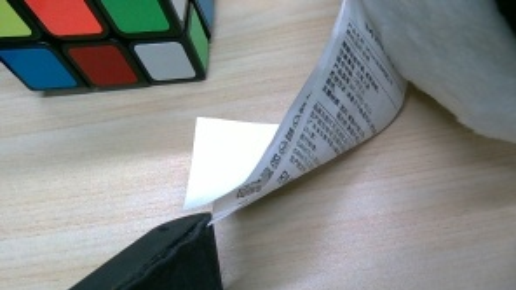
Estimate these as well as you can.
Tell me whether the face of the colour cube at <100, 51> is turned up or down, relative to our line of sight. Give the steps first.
Normal (right, down, forward): [-0.03, 0.79, -0.61]
Result: down

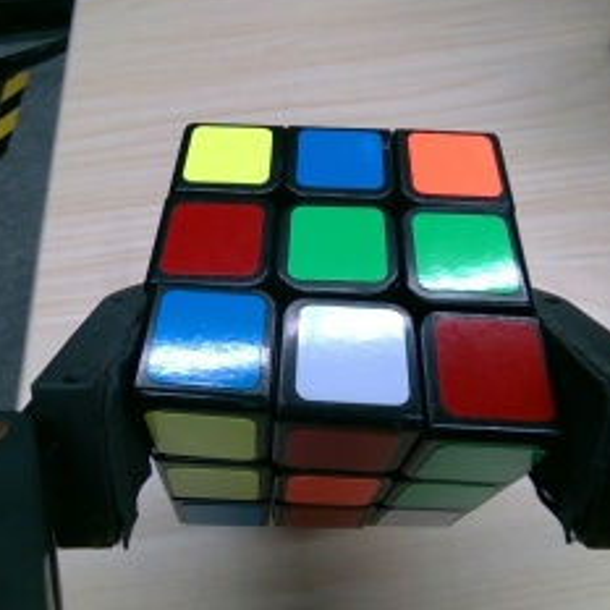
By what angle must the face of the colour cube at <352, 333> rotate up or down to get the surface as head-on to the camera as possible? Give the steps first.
Normal (right, down, forward): [0.05, -0.53, -0.85]
Result: turn it 29 degrees down

